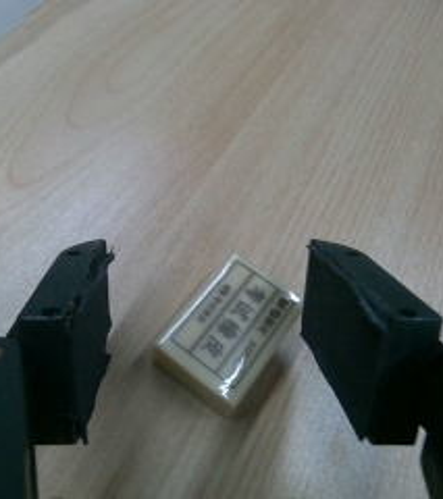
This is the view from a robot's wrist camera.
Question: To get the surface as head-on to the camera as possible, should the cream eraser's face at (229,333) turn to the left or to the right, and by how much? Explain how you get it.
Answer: Normal (right, down, forward): (0.19, -0.49, -0.85)
Result: turn it left by 13 degrees

